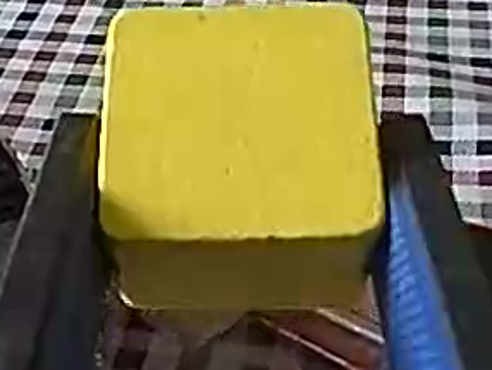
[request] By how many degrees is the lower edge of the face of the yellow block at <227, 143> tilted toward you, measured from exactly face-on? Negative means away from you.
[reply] 27
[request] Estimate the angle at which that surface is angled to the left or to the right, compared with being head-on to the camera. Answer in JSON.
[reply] {"direction": "left", "degrees": 1}
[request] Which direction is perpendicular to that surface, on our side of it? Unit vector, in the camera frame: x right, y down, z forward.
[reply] (0.00, -0.41, -0.91)
